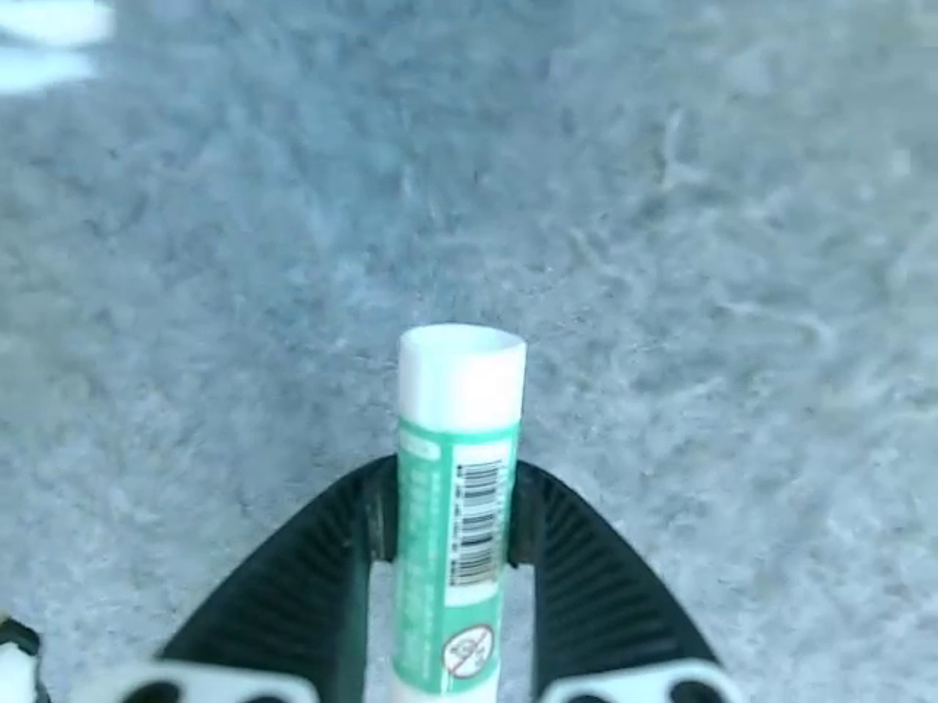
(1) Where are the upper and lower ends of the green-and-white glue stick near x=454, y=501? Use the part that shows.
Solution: x=457, y=324 and x=449, y=702
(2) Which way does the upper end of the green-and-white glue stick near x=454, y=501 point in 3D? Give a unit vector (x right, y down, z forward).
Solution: (0.02, -0.98, -0.19)
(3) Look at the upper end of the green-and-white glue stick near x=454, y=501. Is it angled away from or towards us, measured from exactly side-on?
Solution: towards
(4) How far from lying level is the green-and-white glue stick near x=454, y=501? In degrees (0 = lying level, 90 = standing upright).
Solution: 12°
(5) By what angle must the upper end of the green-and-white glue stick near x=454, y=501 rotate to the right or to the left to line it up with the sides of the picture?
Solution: turn it 1° left
